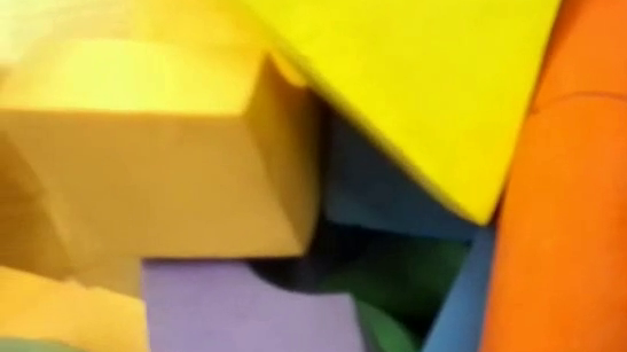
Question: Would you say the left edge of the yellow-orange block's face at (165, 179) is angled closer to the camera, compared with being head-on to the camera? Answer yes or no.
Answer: no

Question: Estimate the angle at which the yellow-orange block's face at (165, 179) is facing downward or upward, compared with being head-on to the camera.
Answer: downward by 42 degrees

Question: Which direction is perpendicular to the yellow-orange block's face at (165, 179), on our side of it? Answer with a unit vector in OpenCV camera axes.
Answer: x=-0.17, y=0.64, z=-0.75

